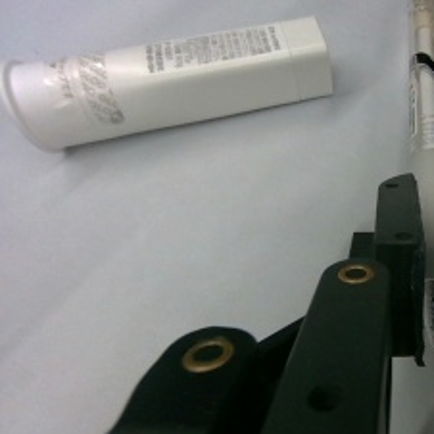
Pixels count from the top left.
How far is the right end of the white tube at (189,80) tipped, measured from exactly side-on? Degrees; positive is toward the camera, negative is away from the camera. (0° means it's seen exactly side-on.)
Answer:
8
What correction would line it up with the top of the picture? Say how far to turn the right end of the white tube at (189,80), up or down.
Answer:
turn it down by 12 degrees
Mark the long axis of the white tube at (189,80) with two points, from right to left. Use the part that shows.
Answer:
(327,51) and (11,117)
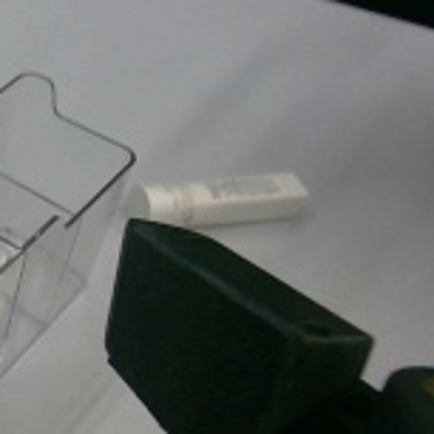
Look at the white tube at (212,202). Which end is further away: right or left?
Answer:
right
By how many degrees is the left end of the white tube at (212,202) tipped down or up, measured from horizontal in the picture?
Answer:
down by 4 degrees
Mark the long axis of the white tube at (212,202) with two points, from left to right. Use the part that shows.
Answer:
(128,208) and (307,195)
